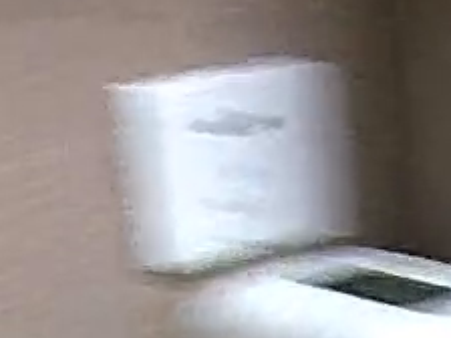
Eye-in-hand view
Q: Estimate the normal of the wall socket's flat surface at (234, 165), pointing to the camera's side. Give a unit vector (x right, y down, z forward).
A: [0.44, 0.04, -0.90]
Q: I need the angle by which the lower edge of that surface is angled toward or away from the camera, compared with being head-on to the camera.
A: 2° away from the camera
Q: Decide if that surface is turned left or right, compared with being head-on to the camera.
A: Right
